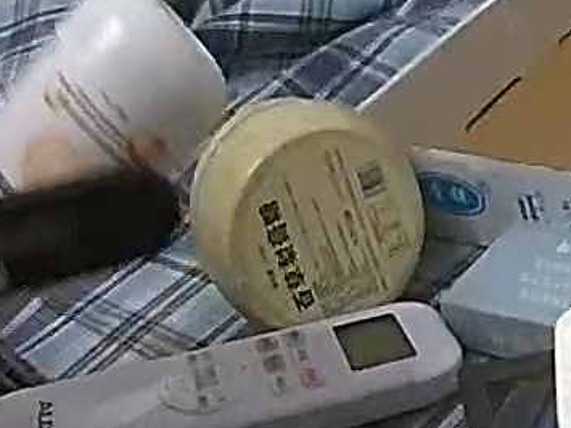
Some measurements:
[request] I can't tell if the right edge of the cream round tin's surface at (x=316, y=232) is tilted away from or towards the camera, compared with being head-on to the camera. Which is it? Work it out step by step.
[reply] Normal (right, down, forward): x=0.31, y=0.24, z=-0.92
Result: away
